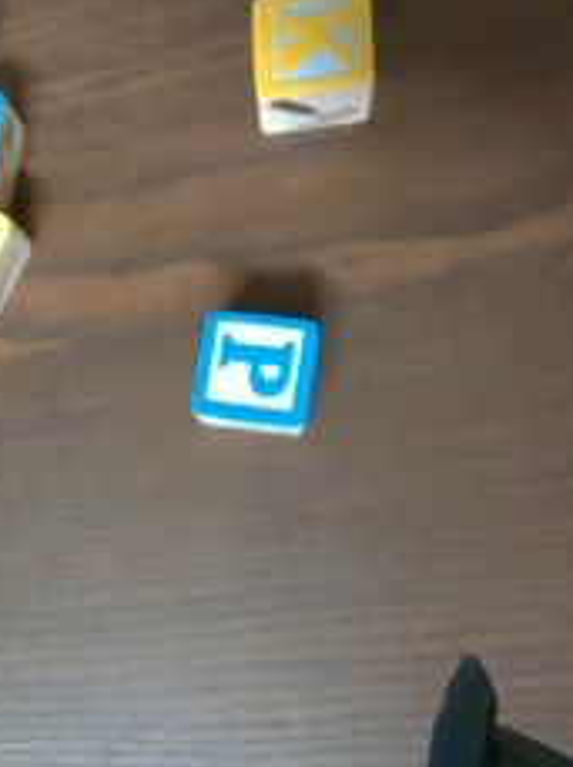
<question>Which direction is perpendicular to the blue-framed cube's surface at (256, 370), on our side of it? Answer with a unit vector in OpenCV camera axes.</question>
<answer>[-0.01, -0.13, -0.99]</answer>
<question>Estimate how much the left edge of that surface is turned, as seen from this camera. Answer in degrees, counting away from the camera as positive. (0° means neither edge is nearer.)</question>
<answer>2</answer>
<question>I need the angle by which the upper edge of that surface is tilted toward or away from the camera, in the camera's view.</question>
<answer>8 degrees away.</answer>
